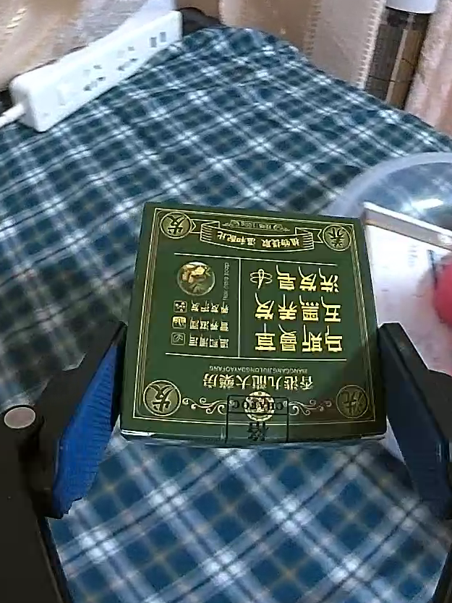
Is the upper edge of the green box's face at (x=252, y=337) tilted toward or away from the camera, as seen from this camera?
Away
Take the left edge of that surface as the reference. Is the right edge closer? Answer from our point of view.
No
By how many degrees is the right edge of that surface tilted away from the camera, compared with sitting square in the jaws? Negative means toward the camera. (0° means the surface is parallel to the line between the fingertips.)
8
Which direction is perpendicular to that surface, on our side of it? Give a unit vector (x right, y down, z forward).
x=0.11, y=-0.37, z=-0.92
